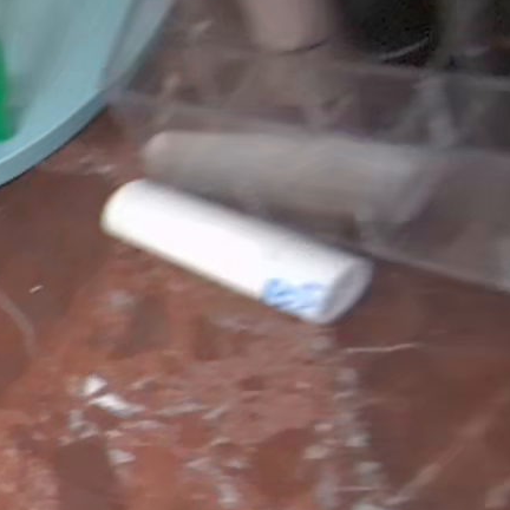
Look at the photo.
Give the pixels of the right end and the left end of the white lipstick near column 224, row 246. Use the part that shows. column 357, row 302 and column 109, row 198
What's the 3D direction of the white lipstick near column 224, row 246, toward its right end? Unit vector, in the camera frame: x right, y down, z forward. [0.81, 0.44, -0.39]
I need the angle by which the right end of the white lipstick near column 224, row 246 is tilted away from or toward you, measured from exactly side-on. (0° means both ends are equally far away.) 25° toward
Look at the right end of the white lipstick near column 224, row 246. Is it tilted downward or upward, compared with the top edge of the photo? down
